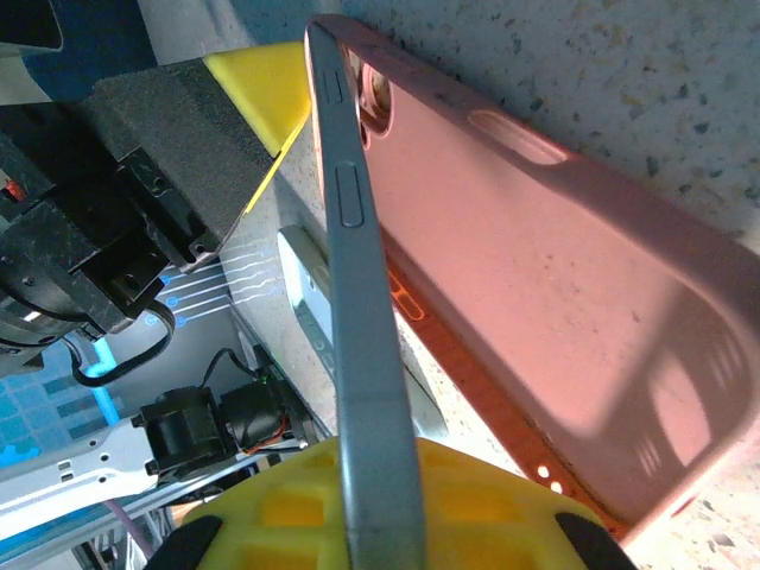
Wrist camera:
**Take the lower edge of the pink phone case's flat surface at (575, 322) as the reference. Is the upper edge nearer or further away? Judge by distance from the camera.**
nearer

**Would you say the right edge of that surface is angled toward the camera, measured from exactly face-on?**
yes

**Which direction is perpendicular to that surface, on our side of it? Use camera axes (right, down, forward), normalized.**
x=-0.86, y=0.35, z=-0.38

